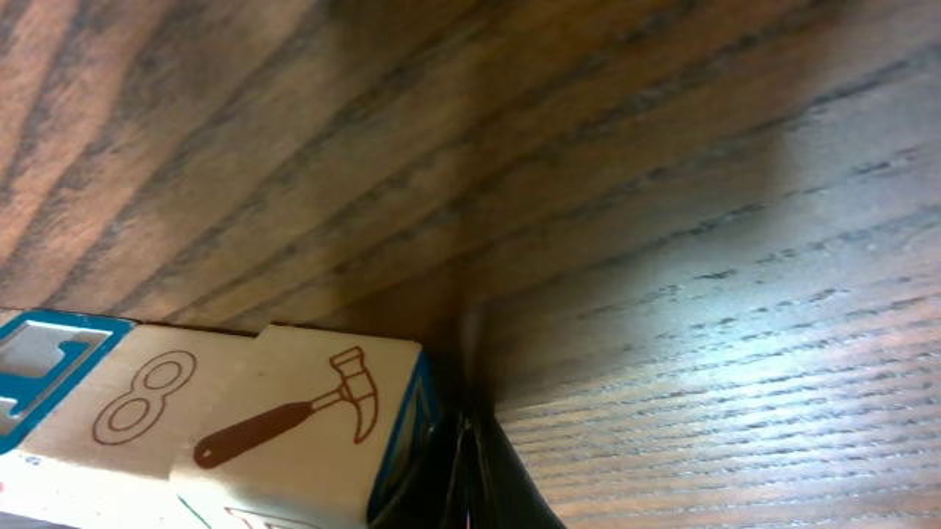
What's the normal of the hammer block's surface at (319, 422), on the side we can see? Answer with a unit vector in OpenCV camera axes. [-0.11, -0.72, -0.68]
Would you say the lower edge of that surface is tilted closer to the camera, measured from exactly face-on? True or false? true
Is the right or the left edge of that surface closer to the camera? right
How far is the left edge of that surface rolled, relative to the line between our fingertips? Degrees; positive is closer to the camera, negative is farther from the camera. -7
